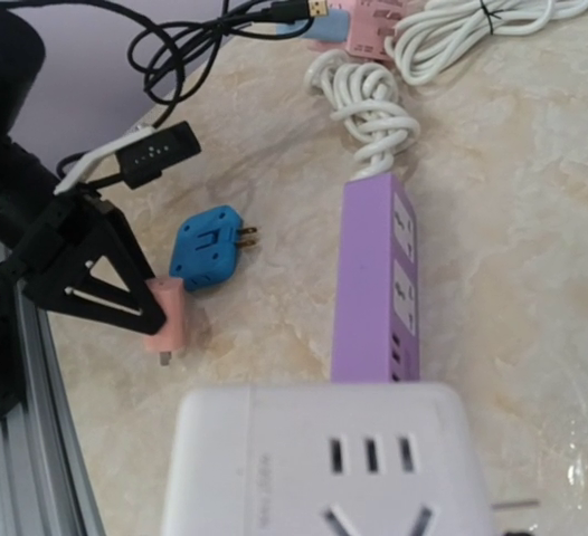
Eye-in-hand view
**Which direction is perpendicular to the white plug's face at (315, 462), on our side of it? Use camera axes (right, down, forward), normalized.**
[0.02, -0.82, -0.57]

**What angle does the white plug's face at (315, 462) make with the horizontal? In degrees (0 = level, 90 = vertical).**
35°

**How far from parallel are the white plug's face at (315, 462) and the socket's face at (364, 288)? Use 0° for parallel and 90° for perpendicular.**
34°

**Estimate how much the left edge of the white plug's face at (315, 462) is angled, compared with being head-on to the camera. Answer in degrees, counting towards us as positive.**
3

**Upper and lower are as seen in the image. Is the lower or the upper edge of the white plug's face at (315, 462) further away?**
Upper

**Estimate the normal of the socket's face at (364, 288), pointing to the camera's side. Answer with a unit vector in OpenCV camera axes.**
[-0.48, -0.53, -0.70]

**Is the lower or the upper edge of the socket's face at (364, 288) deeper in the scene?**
Upper

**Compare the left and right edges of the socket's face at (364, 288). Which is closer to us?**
Right

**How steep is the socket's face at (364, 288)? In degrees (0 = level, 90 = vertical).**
1°

